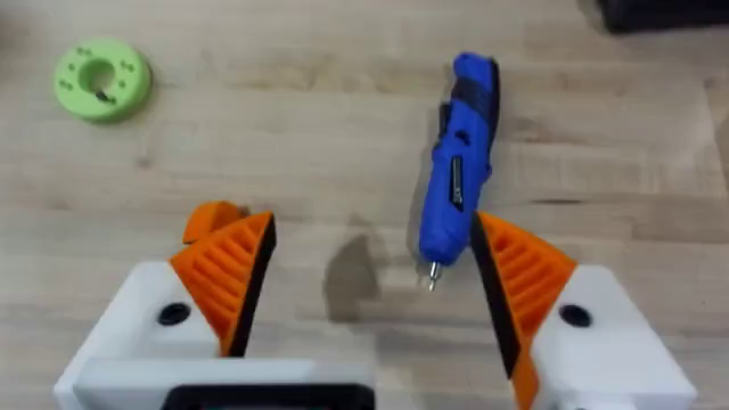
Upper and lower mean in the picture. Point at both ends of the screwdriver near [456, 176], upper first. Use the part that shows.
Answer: [487, 55] and [427, 289]
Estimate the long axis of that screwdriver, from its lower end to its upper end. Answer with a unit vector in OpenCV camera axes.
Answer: (0.28, -0.94, 0.20)
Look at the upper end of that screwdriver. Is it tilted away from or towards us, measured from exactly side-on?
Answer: away
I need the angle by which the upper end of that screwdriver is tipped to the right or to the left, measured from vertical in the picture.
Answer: 14° right
